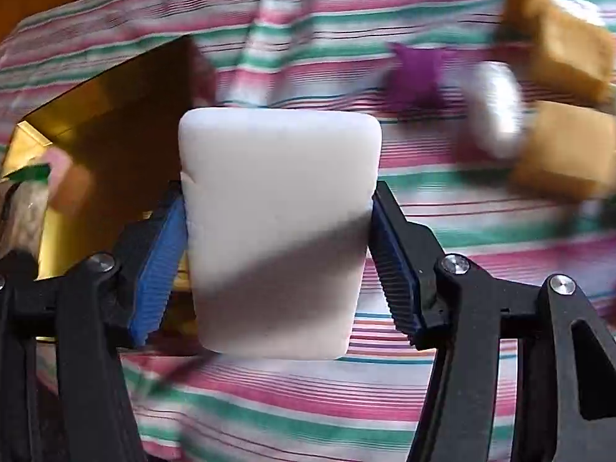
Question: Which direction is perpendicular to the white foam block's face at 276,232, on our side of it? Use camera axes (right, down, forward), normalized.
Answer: [0.01, 0.52, -0.85]

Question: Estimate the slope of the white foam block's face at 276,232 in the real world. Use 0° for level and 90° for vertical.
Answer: 52 deg.

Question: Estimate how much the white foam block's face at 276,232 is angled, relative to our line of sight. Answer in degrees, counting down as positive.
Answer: 32

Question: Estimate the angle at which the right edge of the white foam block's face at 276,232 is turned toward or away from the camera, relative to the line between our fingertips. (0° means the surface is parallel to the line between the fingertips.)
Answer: 4 deg toward the camera.

